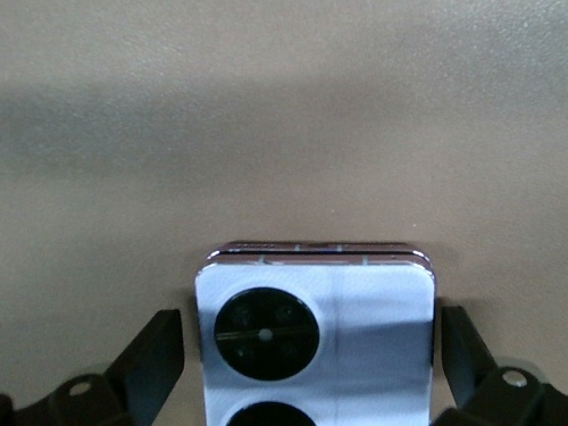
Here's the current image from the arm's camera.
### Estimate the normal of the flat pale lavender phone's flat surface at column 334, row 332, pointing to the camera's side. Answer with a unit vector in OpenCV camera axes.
x=-0.12, y=0.30, z=-0.94

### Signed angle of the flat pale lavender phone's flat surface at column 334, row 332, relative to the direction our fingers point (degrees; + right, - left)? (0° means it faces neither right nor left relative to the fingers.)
0

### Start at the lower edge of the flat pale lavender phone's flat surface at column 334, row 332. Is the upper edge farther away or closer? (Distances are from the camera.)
Closer

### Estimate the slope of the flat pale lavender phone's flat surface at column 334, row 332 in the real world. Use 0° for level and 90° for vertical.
1°

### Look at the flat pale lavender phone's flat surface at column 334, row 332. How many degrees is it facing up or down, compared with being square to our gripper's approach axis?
Down by 4°

